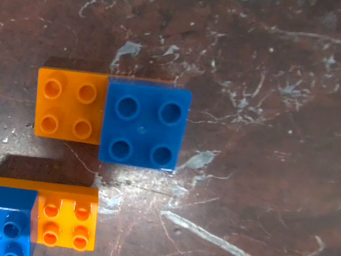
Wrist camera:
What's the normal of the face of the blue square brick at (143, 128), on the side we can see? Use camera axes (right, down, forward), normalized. (0.23, 0.27, -0.93)
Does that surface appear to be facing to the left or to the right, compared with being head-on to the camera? Right.
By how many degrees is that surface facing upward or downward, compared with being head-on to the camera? Down by 16°.
